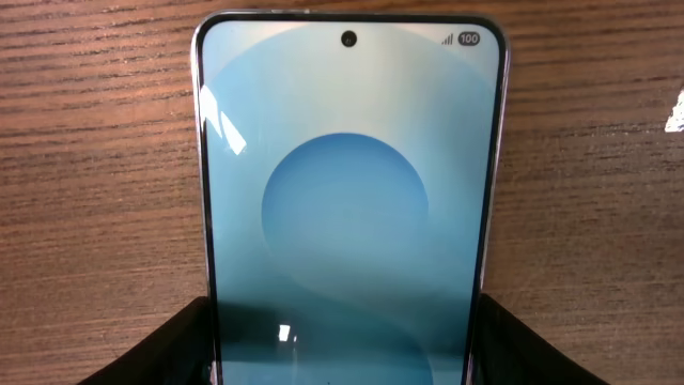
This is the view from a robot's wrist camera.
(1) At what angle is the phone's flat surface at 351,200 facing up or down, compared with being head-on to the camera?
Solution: Down by 14°.
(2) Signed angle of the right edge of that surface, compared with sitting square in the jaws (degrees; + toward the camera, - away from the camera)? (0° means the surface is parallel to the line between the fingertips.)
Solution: 1
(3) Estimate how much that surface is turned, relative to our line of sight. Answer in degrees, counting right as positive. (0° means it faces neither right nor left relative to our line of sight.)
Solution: 0
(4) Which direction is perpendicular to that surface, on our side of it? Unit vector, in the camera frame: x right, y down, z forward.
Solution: [-0.02, 0.22, -0.98]
